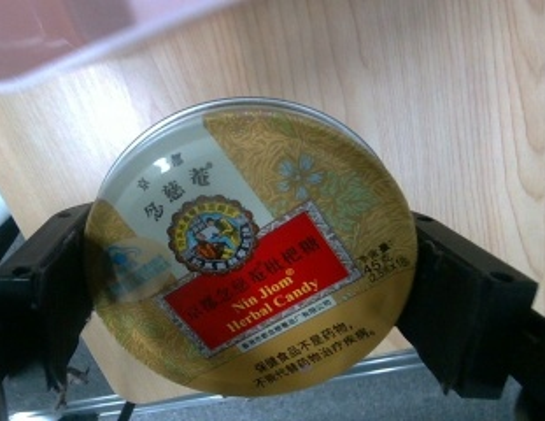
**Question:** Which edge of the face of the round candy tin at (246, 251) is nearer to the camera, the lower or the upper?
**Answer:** upper

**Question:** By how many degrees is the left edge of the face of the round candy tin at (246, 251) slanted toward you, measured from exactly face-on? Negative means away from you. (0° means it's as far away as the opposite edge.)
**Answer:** 4

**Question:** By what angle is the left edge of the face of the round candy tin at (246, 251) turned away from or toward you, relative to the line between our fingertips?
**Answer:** away by 3°

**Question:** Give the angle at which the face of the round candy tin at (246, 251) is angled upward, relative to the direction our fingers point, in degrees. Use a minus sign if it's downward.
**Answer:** -2

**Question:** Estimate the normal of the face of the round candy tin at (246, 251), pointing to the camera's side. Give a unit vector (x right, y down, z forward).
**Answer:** [0.12, 0.35, -0.93]

